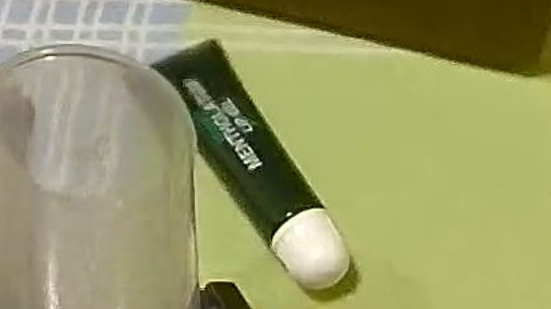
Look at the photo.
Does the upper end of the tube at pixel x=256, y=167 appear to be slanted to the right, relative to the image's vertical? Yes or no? no
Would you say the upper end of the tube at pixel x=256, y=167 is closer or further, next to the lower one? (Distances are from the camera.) further
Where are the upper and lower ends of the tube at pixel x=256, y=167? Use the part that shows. x=178, y=47 and x=333, y=286
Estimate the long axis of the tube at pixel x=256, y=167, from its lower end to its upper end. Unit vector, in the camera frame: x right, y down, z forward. [-0.45, -0.67, 0.59]
